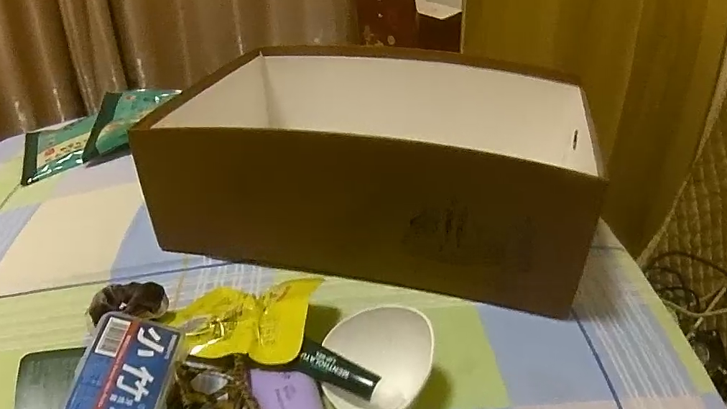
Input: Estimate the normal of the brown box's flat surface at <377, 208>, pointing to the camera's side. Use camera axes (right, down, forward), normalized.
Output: x=-0.27, y=0.51, z=-0.81
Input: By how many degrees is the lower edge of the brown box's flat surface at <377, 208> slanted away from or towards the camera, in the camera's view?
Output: 32 degrees away from the camera
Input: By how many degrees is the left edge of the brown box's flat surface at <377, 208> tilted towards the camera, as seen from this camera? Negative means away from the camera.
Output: -17
